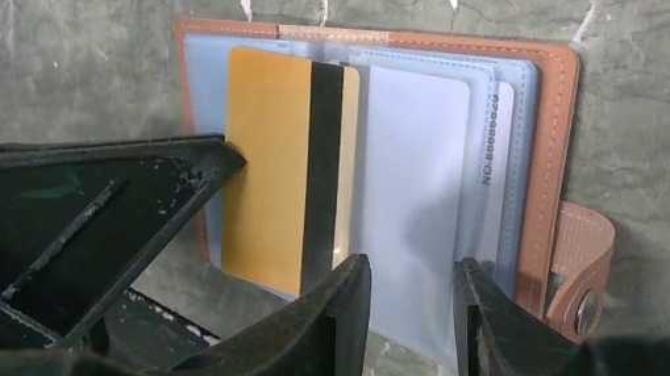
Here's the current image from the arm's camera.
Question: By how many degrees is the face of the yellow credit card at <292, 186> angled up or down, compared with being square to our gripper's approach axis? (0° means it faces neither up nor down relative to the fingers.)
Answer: up by 35 degrees

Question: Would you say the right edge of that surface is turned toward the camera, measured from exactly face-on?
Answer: yes

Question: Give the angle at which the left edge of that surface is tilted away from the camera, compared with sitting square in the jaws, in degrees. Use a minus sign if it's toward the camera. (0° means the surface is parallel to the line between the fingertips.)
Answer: 26

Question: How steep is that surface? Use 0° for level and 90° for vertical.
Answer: 5 degrees

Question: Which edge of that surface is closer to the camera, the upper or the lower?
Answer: upper

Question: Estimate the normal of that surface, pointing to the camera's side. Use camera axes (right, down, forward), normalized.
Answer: [-0.59, 0.21, -0.78]

